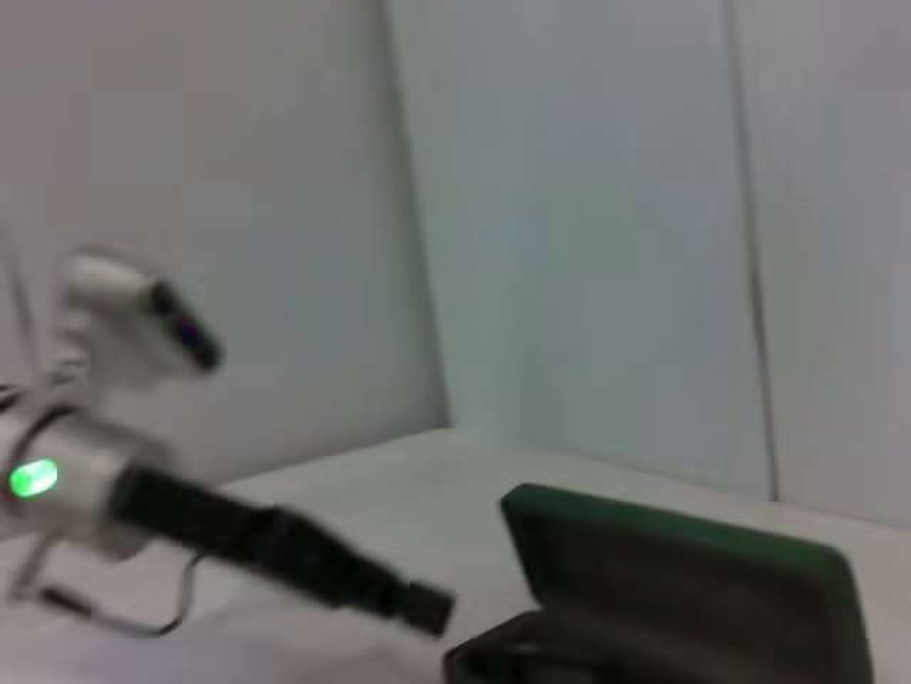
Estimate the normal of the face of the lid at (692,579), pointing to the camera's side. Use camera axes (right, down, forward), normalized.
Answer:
x=-0.67, y=0.43, z=-0.61
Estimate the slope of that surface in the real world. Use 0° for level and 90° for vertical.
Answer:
76°
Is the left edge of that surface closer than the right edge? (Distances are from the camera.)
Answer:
no
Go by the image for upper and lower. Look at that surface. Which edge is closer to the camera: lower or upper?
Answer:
the upper edge
